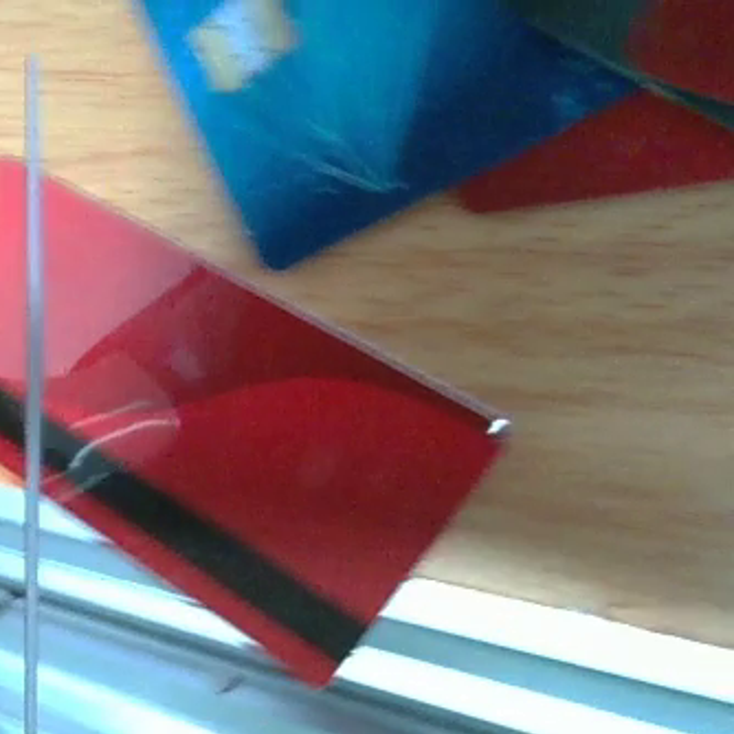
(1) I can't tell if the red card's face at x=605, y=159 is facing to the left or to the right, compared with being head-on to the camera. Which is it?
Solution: left
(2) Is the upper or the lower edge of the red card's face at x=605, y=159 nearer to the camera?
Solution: upper
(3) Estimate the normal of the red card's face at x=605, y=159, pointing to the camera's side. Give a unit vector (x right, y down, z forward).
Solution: (-0.34, 0.34, -0.88)
